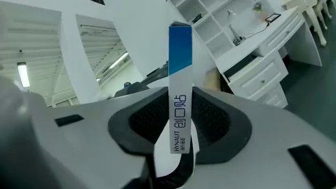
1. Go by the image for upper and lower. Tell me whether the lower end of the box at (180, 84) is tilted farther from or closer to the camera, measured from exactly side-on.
Farther from the camera
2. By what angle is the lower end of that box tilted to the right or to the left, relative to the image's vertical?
0°
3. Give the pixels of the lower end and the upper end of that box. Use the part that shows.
(180, 153) and (180, 24)
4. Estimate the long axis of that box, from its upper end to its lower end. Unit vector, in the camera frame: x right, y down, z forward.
x=0.02, y=0.88, z=0.47
